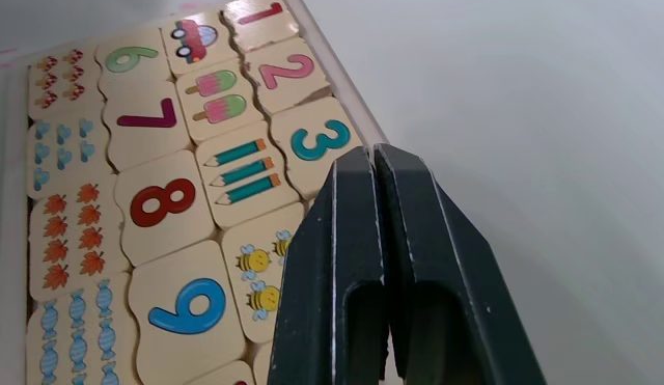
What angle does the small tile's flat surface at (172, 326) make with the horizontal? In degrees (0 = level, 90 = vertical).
1°.
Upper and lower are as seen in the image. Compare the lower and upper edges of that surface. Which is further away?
Upper.
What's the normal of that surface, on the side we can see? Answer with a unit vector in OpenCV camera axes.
(-0.03, -0.44, -0.90)
